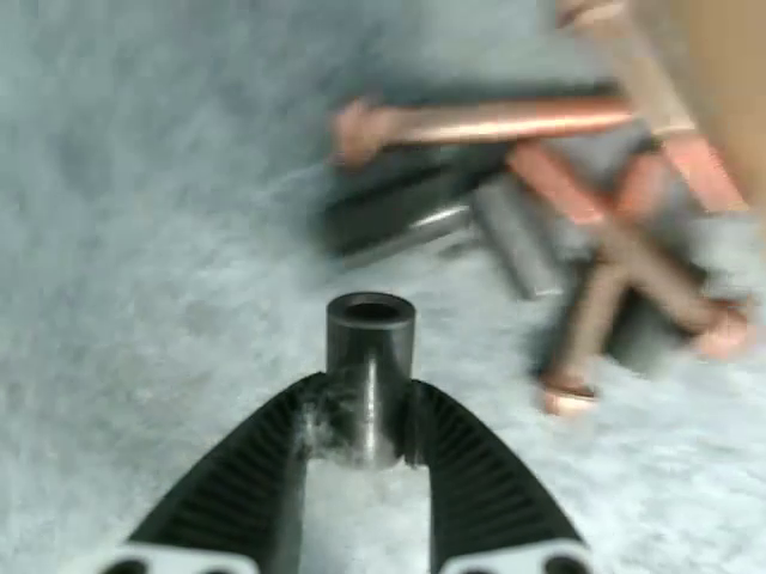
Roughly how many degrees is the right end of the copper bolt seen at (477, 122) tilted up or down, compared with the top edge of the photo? 4 degrees up
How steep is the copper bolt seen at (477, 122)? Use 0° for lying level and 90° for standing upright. 4 degrees
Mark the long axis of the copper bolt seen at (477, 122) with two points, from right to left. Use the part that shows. (632, 111) and (334, 132)
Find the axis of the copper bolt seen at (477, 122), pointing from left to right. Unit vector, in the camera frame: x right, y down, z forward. x=1.00, y=-0.09, z=0.04
